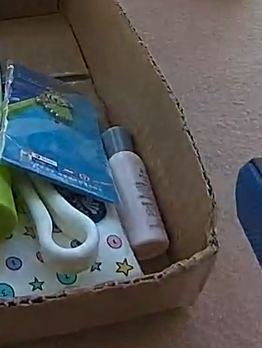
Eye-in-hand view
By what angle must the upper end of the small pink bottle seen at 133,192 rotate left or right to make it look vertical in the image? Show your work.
Ends: upper 112,127; lower 155,257
Result: turn it right by 18°
